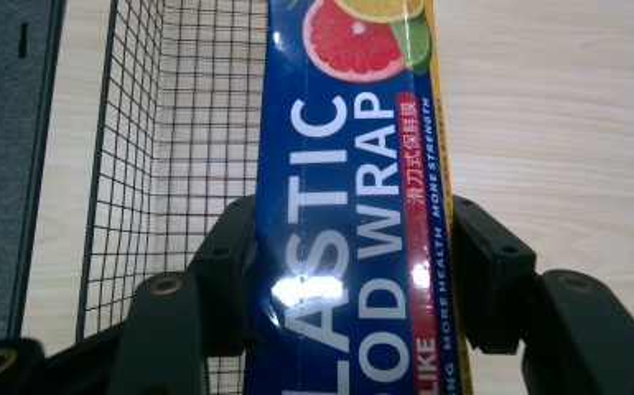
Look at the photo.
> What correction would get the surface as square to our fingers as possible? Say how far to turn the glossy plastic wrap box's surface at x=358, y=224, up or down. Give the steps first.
Normal (right, down, forward): x=-0.08, y=-0.27, z=-0.96
Fingers: x=-0.01, y=-0.30, z=0.95
Result: Turn it down by 33 degrees
